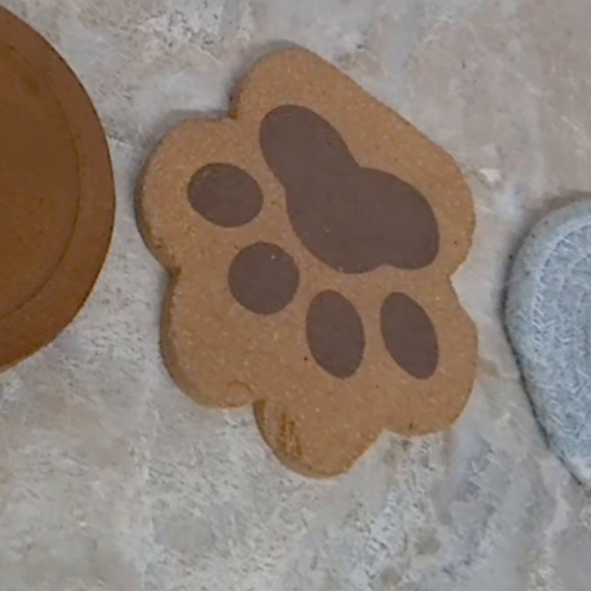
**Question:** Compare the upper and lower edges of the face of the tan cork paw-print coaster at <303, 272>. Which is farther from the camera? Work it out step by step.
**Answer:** Normal (right, down, forward): [0.51, -0.28, -0.82]
Result: upper

